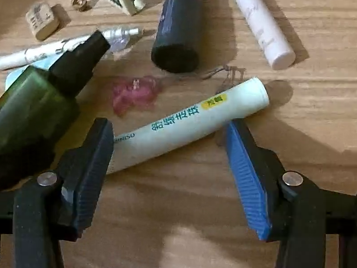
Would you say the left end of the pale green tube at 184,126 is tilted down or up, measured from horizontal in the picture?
Down
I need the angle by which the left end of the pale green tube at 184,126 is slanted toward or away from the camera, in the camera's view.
0°
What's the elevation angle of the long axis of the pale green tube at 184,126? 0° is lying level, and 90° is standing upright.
1°
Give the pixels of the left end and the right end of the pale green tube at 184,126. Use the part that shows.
102,160 and 264,86
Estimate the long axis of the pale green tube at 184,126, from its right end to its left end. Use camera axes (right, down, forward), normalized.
[-0.91, 0.41, 0.04]
